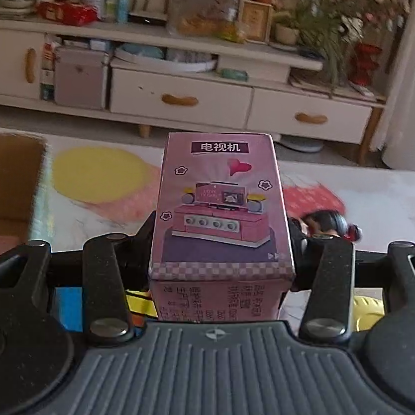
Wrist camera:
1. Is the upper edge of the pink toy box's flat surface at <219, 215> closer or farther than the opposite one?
Farther
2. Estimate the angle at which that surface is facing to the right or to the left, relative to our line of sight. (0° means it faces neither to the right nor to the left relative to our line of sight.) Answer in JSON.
{"direction": "none", "degrees": 0}
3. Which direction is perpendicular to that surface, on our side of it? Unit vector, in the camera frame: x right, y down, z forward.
[-0.03, -0.60, -0.80]
